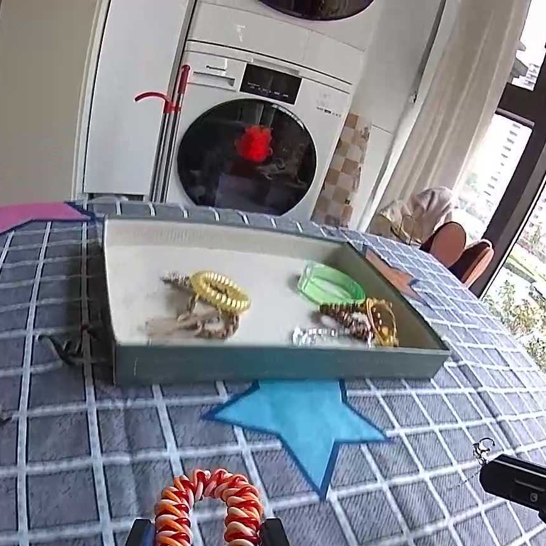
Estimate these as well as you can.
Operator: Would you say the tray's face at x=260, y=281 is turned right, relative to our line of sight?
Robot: yep
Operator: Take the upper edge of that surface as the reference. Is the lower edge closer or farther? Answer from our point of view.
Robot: closer
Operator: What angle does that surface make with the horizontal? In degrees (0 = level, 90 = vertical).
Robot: 0°
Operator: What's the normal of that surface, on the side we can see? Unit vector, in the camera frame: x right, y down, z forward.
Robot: [0.29, -0.86, -0.42]
